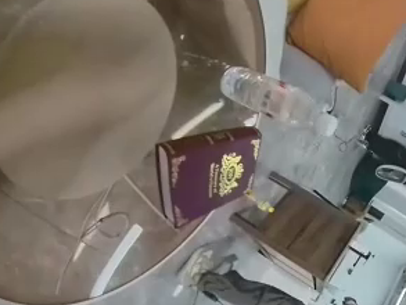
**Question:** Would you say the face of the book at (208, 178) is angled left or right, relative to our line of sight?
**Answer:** Right

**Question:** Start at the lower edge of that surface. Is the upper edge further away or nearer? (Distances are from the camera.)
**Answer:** Nearer

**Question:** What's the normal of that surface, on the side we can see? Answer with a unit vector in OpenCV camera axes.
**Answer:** [0.58, 0.34, -0.74]

